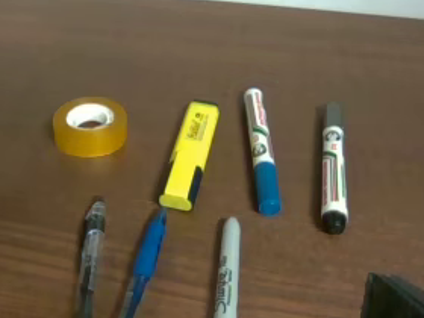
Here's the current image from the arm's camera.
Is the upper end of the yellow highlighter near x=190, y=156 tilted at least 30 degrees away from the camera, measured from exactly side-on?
yes
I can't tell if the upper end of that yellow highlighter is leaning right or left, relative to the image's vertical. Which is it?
right
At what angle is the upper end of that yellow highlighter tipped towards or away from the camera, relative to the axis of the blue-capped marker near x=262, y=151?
away from the camera by 1 degree
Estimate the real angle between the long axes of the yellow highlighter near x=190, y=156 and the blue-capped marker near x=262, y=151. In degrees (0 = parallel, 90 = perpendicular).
11 degrees
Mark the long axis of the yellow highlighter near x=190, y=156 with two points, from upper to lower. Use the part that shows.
x=206, y=102 and x=174, y=209
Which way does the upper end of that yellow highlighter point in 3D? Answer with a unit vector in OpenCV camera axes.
[0.16, -0.65, 0.75]
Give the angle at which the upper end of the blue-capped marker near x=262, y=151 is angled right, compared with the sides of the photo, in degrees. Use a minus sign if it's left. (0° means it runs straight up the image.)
-9
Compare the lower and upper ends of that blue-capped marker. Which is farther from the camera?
the upper end
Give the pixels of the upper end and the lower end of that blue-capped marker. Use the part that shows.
x=252, y=88 and x=272, y=215
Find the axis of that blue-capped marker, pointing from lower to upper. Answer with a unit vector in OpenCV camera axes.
[-0.02, -0.69, 0.72]
